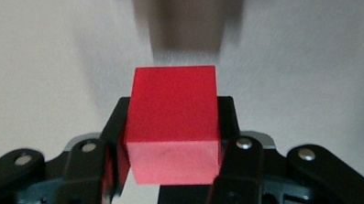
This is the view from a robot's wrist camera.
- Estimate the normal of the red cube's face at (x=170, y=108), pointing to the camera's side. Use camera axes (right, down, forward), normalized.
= [-0.06, -0.54, -0.84]
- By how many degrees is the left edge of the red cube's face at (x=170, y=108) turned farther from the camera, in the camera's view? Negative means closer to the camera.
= 6
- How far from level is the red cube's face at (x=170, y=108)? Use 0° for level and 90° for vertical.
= 83°
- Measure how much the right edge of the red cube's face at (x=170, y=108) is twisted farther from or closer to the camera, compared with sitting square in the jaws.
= Closer by 1°
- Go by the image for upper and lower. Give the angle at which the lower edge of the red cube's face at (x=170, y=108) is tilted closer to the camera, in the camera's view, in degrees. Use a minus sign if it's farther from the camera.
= 32
